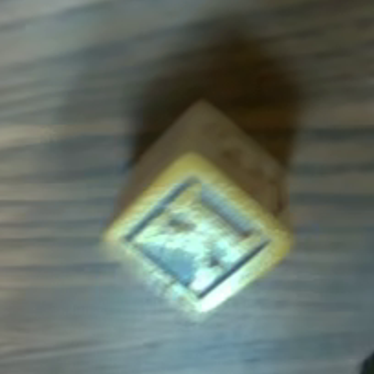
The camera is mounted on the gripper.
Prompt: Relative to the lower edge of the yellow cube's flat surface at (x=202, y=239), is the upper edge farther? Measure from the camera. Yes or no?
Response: no

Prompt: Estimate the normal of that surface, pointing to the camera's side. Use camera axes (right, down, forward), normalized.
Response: x=-0.13, y=0.45, z=-0.88

